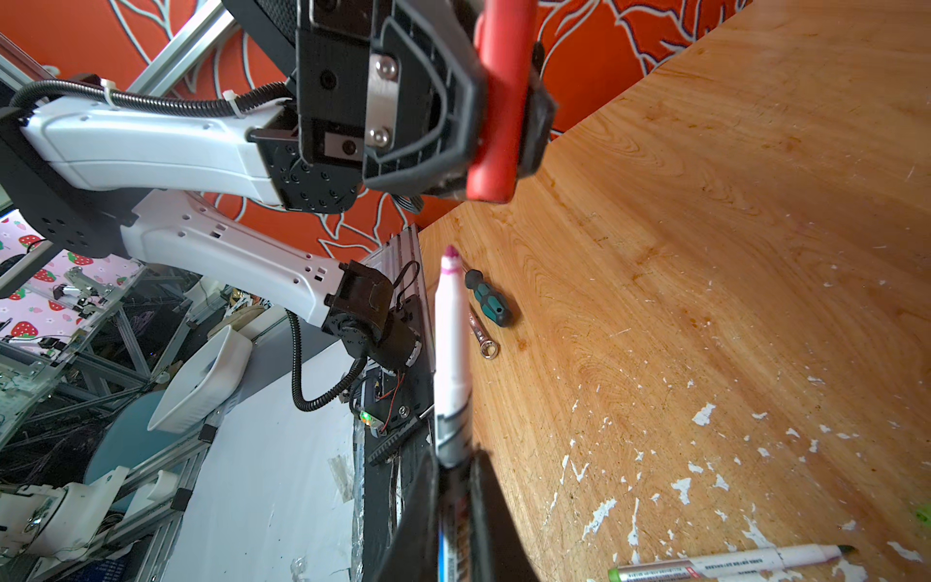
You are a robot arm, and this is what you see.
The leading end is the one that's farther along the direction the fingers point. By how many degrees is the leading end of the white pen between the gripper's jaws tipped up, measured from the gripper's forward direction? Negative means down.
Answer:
73
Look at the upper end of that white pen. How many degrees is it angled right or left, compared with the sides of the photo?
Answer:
left by 1 degree
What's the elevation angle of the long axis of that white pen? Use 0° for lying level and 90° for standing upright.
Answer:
45 degrees
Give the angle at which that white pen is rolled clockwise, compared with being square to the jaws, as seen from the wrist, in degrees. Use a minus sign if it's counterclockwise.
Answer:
-1
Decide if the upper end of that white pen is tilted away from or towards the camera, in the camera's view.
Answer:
towards
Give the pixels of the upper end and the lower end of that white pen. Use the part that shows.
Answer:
x=451, y=246 and x=456, y=581
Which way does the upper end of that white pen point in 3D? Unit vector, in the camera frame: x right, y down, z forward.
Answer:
(-0.01, -0.98, -0.20)
